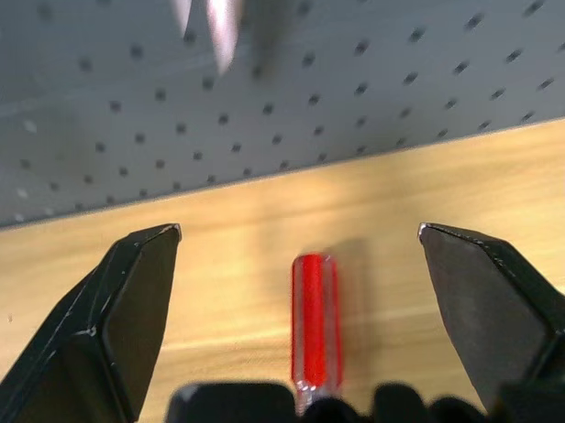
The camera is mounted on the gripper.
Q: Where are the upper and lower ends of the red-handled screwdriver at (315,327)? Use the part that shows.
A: (312,253) and (319,411)
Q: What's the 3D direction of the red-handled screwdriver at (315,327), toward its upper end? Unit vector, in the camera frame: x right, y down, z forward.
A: x=0.00, y=-0.87, z=0.49
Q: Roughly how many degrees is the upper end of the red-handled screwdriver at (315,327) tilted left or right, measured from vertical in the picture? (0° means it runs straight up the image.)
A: left by 2 degrees
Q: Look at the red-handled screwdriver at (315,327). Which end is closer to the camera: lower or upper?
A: lower
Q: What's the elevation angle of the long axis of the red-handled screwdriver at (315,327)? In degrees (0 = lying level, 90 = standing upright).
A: 1 degree
